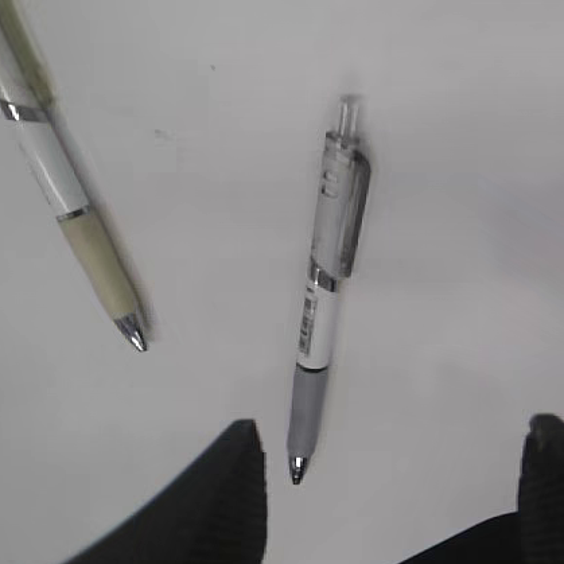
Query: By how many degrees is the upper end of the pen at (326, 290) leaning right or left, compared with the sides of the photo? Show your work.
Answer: Ends: upper (355, 97); lower (296, 483)
Result: 9 degrees right.
